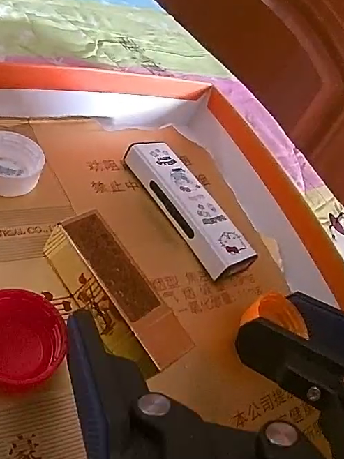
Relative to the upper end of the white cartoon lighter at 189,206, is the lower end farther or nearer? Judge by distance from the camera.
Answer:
nearer
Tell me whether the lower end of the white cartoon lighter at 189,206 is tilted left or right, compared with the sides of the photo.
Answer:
right
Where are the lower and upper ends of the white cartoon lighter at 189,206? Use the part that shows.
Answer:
240,273 and 135,141
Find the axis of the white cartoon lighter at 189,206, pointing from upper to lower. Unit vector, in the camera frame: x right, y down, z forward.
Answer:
x=0.57, y=0.74, z=-0.36
